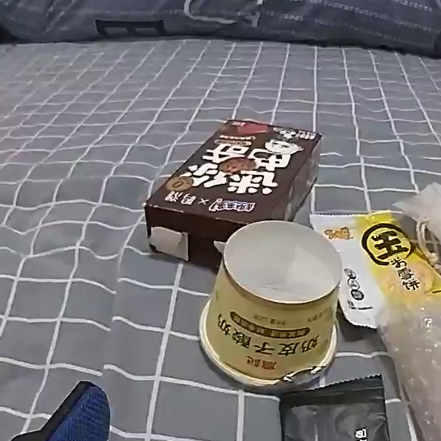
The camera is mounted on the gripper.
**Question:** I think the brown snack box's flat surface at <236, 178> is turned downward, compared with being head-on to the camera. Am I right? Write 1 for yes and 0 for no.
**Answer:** 0

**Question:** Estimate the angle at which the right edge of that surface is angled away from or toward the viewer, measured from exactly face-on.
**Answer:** 5 degrees toward

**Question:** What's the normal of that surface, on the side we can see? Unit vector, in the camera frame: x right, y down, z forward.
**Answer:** (-0.07, -0.80, -0.60)

